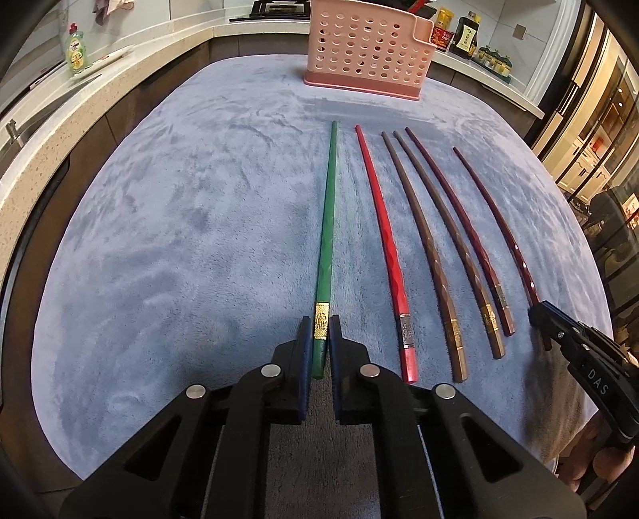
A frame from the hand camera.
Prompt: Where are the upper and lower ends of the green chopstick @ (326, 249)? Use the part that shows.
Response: (334, 121) and (316, 378)

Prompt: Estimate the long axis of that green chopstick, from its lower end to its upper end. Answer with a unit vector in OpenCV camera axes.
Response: [0.07, -0.86, 0.51]

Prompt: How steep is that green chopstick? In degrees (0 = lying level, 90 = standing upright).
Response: 1°.

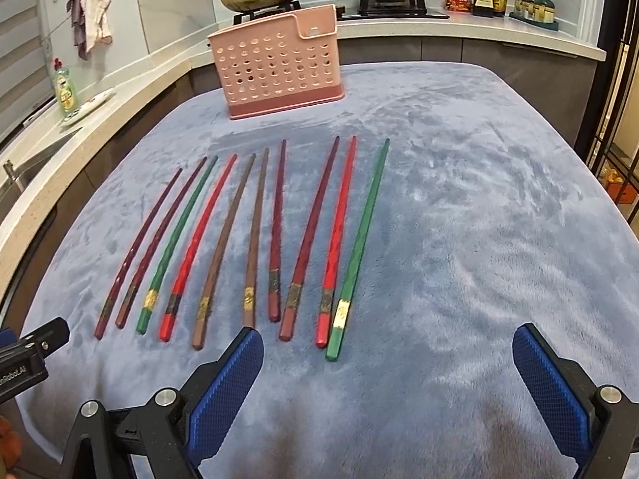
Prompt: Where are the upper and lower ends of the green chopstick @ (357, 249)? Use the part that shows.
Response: (387, 138) and (330, 361)

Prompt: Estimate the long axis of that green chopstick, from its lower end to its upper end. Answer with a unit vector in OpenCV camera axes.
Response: [0.27, -0.72, 0.64]

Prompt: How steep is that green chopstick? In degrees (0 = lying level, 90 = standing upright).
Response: 1°.

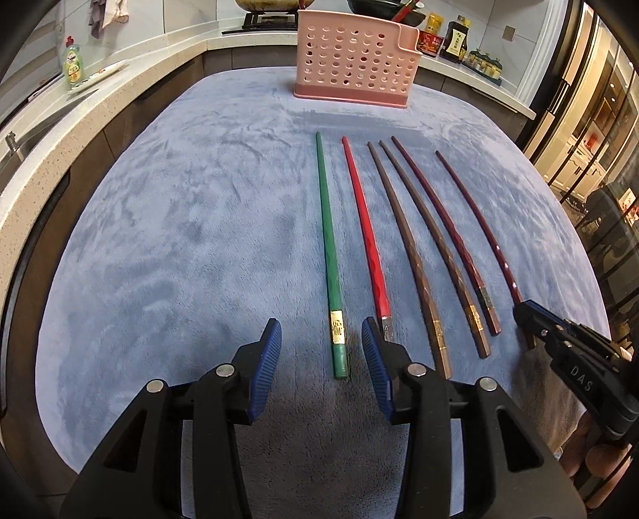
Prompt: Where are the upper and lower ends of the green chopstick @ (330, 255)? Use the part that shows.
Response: (317, 131) and (341, 378)

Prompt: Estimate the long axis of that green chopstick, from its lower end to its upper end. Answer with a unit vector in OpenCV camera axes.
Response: [-0.06, -0.84, 0.53]

